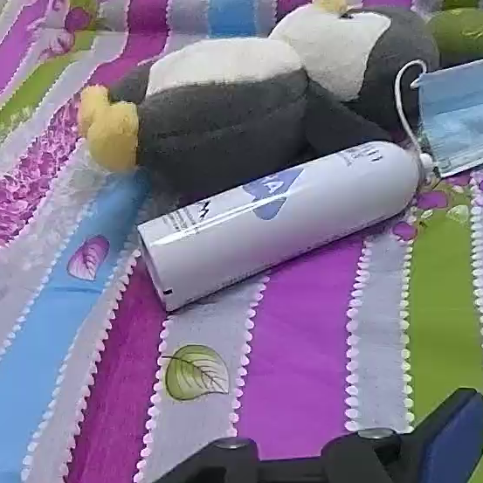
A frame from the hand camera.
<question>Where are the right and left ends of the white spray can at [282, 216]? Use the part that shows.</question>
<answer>[420, 164] and [148, 273]</answer>
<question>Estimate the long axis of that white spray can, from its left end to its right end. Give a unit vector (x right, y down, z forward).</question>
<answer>[0.90, -0.35, 0.26]</answer>
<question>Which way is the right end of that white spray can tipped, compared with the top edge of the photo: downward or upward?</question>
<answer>Upward.</answer>
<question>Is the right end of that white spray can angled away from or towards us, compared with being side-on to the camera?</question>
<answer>Away from us.</answer>
